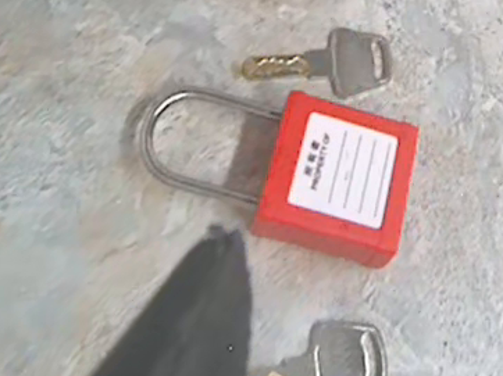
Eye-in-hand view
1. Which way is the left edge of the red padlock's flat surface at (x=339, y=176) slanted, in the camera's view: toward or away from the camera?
Toward
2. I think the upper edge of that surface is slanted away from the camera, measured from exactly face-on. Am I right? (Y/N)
Y
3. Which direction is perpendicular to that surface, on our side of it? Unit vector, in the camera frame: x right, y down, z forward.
x=0.11, y=-0.25, z=-0.96
